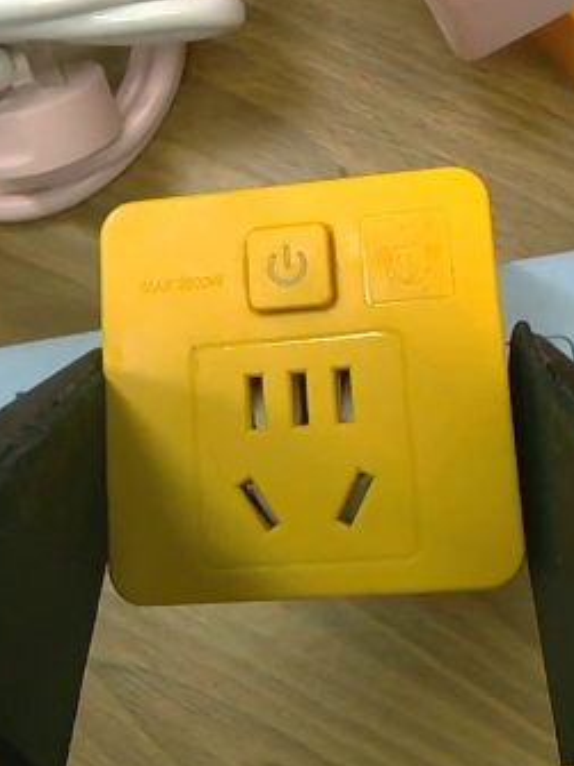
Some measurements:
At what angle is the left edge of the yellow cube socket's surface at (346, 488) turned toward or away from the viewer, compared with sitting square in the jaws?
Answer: 7° away.
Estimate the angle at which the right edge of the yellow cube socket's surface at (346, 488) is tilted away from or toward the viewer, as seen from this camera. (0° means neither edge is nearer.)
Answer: 8° toward.
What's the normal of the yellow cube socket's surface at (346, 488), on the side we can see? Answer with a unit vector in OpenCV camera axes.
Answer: [-0.20, 0.01, -0.98]
